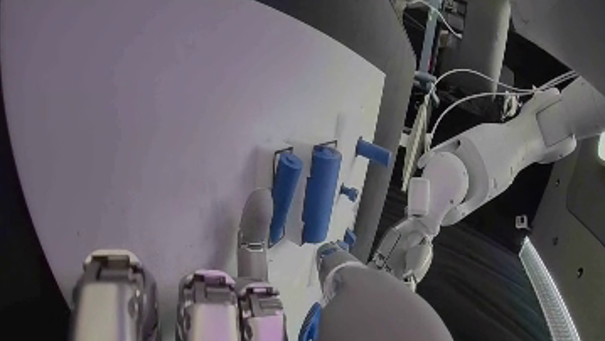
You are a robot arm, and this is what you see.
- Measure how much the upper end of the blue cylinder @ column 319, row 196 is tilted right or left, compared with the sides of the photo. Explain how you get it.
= Ends: upper column 329, row 147; lower column 310, row 244
Result: 11 degrees right.
